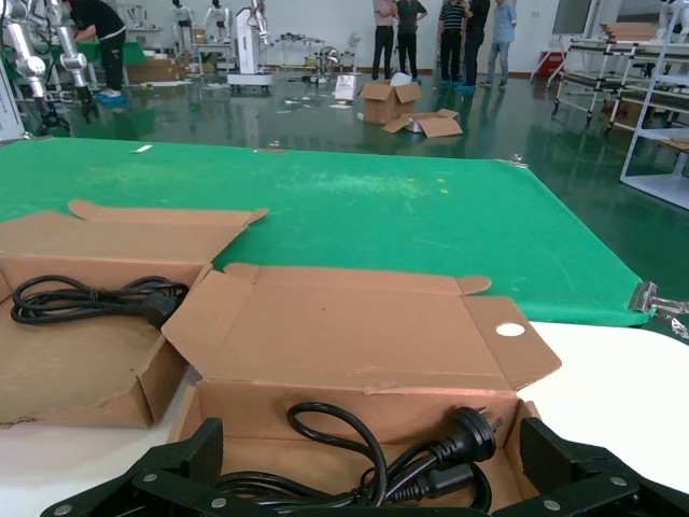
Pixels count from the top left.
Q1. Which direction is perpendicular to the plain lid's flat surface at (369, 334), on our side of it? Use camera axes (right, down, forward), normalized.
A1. [0.04, -0.92, -0.38]

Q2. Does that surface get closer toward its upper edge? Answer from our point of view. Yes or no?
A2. no

